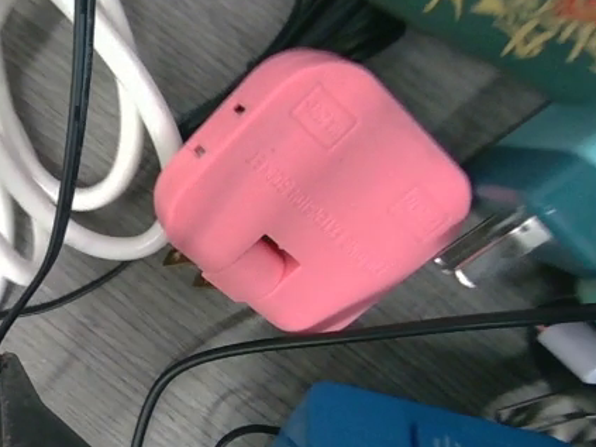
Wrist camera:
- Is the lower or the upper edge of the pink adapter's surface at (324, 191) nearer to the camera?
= The upper edge.
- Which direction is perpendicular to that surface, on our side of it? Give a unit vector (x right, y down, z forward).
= [0.37, 0.42, -0.83]
